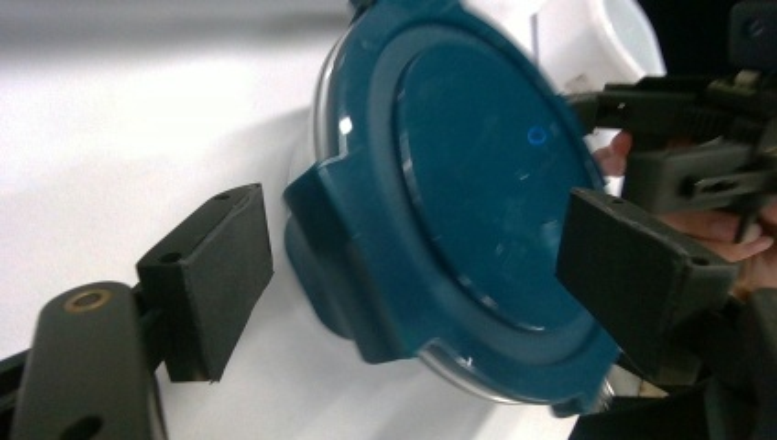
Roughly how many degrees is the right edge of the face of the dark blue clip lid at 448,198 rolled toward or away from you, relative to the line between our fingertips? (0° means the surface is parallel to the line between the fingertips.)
34° away from me.
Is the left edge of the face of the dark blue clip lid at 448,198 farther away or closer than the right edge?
Closer.
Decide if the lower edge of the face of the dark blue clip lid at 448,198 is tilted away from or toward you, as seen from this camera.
Toward me.
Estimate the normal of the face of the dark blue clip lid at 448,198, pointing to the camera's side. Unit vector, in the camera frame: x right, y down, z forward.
x=0.56, y=-0.30, z=-0.77
